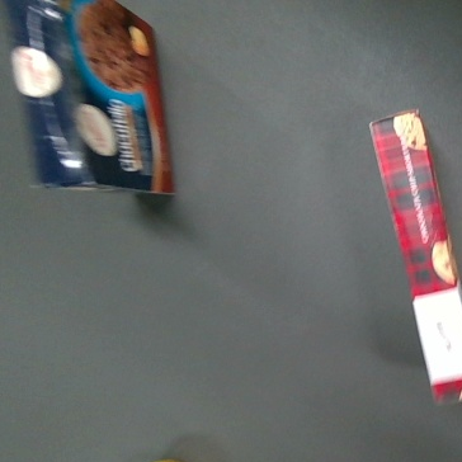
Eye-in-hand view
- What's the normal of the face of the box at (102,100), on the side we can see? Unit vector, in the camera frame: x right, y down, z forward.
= [0.89, -0.07, -0.44]
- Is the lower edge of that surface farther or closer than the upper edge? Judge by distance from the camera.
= Closer.
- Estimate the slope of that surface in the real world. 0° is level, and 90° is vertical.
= 86°.
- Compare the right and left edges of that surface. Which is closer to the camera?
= Left.
